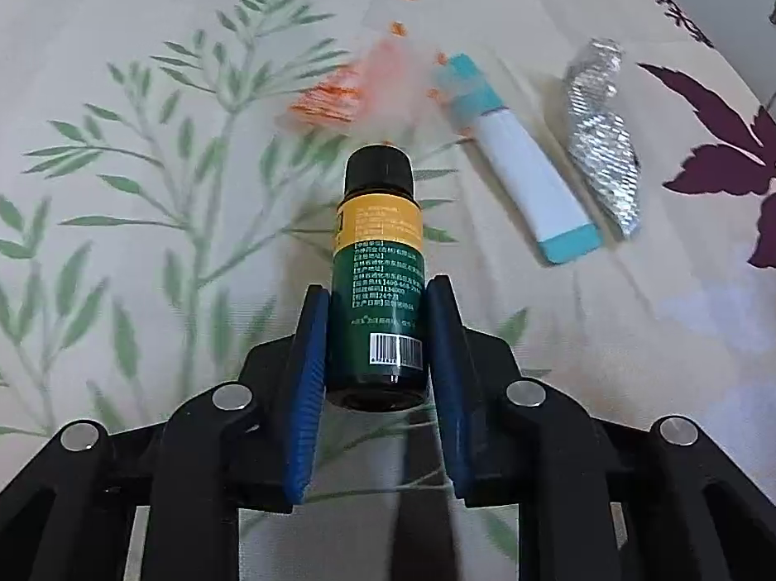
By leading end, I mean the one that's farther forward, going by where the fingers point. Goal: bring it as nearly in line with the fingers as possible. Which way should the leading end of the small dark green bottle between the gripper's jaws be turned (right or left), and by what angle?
turn it 3 degrees left
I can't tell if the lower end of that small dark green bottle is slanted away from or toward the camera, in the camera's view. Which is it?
toward
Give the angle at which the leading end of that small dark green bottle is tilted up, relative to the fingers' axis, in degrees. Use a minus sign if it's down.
32
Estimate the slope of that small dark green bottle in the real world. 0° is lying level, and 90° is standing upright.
2 degrees
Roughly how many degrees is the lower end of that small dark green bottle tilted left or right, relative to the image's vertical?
3 degrees left
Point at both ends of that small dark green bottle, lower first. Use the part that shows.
[373, 411] and [386, 145]
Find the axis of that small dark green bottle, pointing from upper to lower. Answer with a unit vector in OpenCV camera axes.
[-0.03, 0.87, -0.50]
